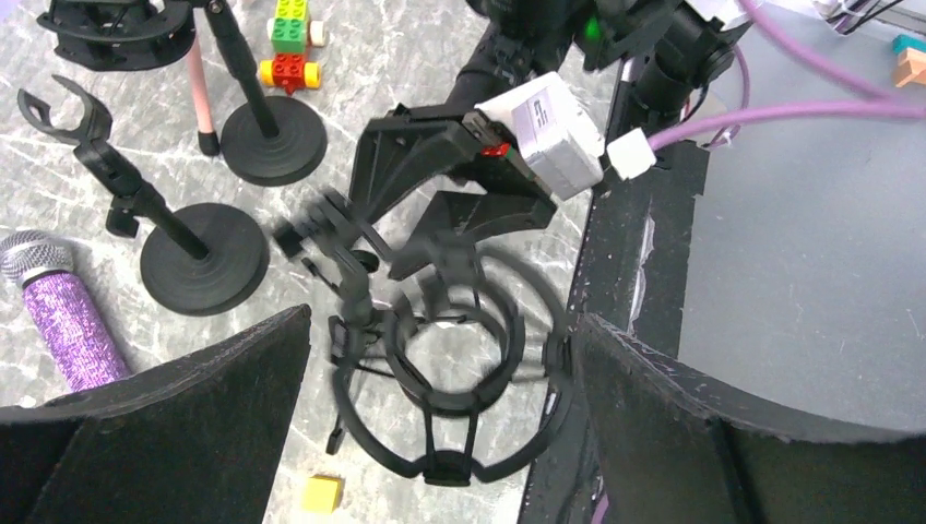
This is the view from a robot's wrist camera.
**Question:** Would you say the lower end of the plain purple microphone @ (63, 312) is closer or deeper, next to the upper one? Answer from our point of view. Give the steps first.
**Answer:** Ends: lower (98, 389); upper (25, 230)
Axis, upper to lower (right, down, forward): (0.55, 0.81, -0.20)
Result: Closer

